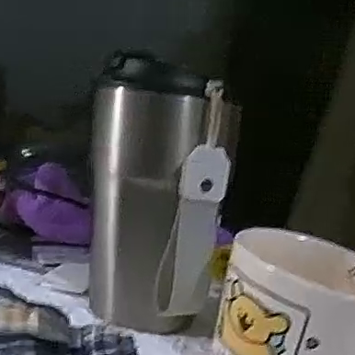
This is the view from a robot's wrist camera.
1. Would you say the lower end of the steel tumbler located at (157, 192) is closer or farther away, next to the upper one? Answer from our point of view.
Farther away.
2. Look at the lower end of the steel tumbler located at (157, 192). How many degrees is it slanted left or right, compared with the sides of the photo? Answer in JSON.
{"direction": "left", "degrees": 3}
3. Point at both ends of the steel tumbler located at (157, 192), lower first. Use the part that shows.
(146, 332) and (163, 55)
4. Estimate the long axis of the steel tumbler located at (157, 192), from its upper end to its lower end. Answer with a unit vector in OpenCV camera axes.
[-0.09, 0.98, 0.15]
